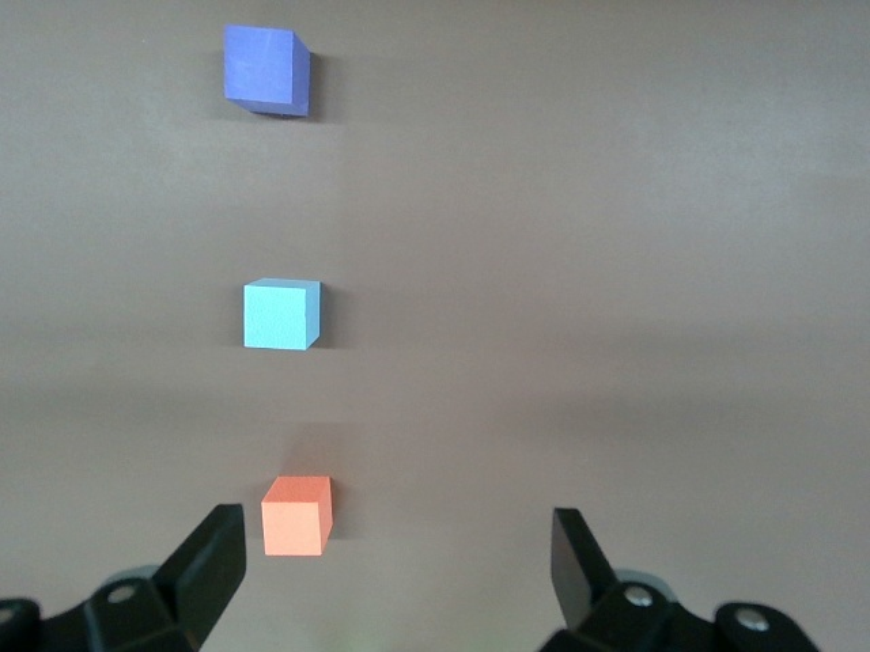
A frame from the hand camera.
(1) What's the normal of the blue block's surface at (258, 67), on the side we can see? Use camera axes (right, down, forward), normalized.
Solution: [0.00, 0.21, -0.98]
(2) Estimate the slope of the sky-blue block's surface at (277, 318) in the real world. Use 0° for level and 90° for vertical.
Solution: 3°
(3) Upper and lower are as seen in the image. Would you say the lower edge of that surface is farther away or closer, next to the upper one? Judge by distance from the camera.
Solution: farther away
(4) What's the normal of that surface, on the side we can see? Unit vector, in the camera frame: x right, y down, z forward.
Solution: [0.03, 0.17, -0.98]
